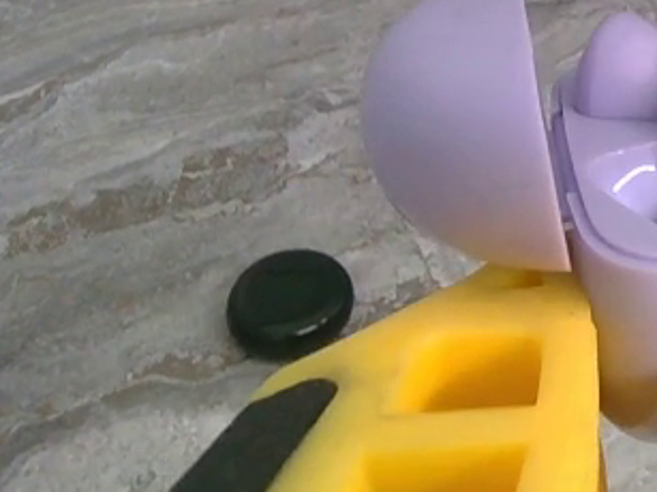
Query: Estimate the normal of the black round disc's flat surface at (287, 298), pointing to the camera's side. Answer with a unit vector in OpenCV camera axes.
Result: [0.00, -0.65, -0.76]
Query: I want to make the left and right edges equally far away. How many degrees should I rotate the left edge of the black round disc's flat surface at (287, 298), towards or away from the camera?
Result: turn it towards the camera by 2°
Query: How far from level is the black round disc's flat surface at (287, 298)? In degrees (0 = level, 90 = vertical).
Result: 1°
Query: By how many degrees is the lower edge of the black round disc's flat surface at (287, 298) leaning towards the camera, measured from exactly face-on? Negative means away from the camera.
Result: 38
